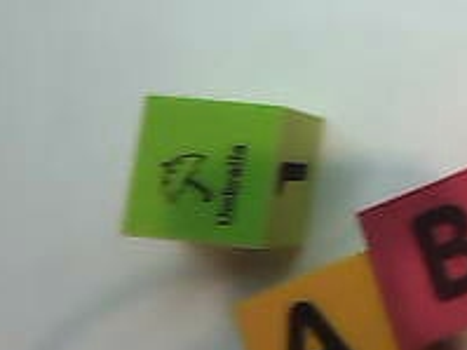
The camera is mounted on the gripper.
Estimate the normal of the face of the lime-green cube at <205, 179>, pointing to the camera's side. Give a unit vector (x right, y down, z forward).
[-0.36, -0.05, -0.93]
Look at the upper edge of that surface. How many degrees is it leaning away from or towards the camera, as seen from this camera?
3° away from the camera
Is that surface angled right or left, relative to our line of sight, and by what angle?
23° left
